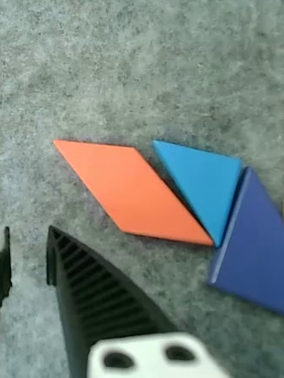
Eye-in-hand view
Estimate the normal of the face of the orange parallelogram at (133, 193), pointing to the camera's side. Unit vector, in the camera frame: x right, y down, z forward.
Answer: x=0.01, y=-0.07, z=-1.00
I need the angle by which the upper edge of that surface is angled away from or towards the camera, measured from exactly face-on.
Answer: Away by 4°
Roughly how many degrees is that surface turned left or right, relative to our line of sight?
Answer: Left by 1°
